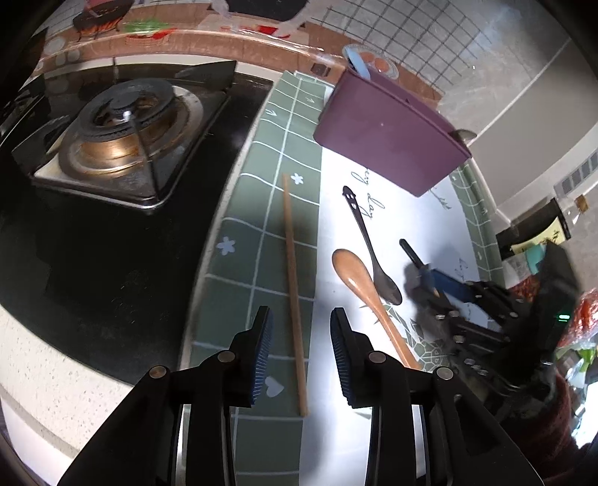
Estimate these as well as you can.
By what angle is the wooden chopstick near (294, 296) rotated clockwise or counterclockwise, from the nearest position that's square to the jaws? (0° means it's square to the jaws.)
counterclockwise by 6 degrees
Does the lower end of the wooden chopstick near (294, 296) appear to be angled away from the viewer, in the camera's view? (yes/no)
no
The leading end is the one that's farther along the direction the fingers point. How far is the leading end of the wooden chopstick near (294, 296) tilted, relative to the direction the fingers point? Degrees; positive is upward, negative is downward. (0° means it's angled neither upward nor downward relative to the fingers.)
52
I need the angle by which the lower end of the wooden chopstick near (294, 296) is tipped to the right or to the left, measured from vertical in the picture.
to the right by 5 degrees
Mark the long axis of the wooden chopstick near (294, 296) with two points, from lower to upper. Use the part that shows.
(304, 416) and (285, 174)
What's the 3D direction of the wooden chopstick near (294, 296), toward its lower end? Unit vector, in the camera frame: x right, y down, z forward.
[0.08, 0.90, -0.42]
